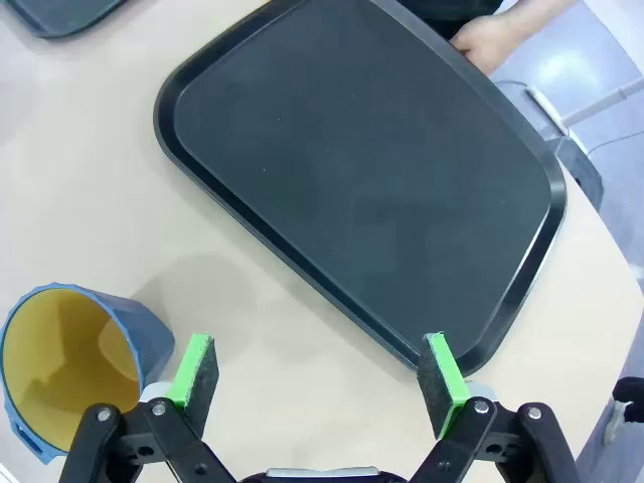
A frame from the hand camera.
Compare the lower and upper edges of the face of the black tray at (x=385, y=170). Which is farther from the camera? upper
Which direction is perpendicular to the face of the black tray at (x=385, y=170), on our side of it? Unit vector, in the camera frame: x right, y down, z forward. [0.21, -0.13, -0.97]
